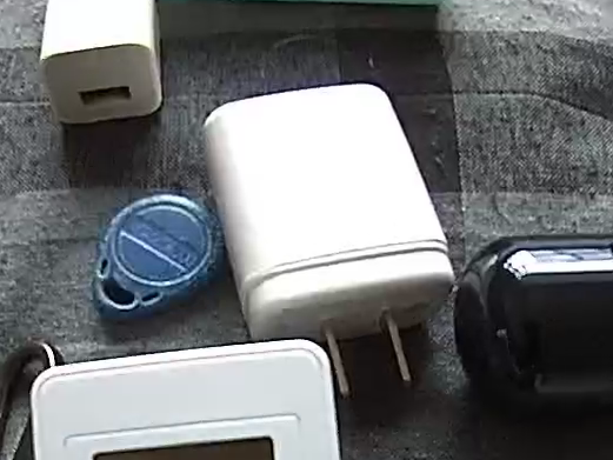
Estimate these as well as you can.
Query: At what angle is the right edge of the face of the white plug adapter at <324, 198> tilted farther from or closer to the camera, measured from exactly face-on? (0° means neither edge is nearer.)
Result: 5° farther
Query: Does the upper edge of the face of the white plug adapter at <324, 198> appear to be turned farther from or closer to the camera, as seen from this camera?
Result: farther
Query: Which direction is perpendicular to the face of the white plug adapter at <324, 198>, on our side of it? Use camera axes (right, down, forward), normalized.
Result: [0.06, -0.49, -0.87]
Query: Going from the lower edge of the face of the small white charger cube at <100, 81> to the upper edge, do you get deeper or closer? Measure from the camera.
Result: closer
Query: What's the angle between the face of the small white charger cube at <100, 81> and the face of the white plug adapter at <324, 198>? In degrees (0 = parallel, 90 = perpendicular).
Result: 79°
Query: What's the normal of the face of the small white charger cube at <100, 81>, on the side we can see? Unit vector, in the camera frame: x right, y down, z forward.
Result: [0.09, 0.76, -0.64]
